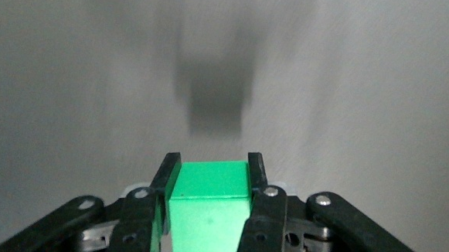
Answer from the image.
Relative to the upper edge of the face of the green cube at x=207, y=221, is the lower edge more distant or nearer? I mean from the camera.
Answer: More distant.
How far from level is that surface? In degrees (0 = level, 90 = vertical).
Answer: 6 degrees.
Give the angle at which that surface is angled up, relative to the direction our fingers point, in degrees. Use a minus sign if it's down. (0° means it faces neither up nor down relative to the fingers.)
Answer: -2
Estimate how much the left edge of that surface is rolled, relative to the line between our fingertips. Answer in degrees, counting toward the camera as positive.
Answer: 0
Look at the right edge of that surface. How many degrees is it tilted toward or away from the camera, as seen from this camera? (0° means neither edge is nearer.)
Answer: Toward by 5 degrees.
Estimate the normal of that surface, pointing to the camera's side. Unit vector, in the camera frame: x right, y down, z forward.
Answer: x=-0.03, y=0.30, z=-0.95
